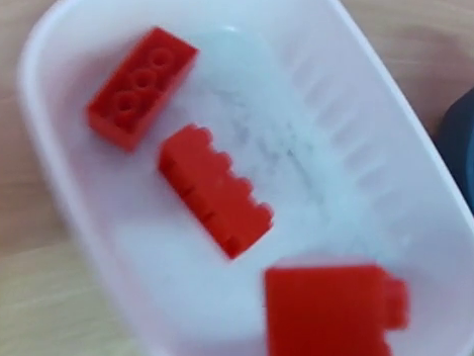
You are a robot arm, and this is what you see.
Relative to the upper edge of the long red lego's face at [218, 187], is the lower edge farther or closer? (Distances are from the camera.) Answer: Closer
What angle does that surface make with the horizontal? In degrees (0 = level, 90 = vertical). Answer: 2 degrees
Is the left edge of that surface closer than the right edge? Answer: Yes
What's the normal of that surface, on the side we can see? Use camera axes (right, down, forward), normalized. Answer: (0.28, -0.33, -0.90)
